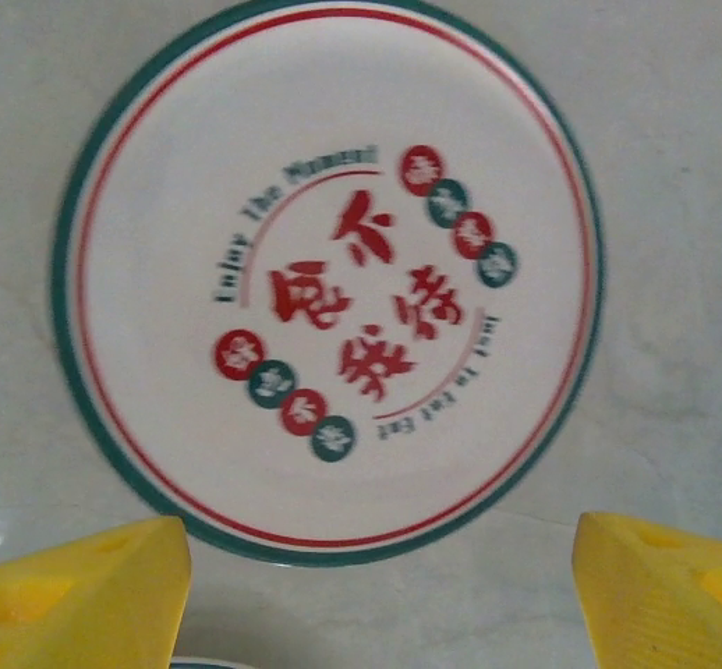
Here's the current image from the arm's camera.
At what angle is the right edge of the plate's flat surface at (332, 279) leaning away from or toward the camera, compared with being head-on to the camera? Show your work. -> Normal (right, down, forward): (0.31, 0.18, -0.94)
Result: away by 15°
